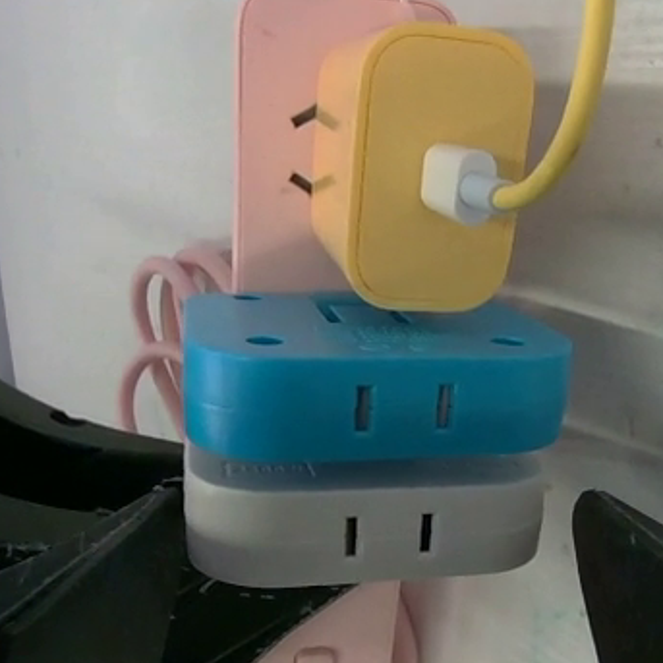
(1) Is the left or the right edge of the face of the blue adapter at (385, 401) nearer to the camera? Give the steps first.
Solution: Normal (right, down, forward): (0.15, 0.20, -0.97)
Result: left
